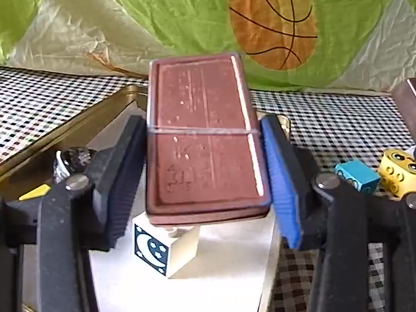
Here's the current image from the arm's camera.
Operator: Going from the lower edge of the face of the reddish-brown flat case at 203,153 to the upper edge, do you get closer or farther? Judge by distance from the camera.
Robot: Farther
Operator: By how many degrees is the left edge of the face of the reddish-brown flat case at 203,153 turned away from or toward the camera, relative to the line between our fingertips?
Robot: Away from the camera by 3°
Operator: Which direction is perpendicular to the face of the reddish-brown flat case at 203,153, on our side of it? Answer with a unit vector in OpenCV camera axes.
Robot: [-0.01, -0.42, -0.91]
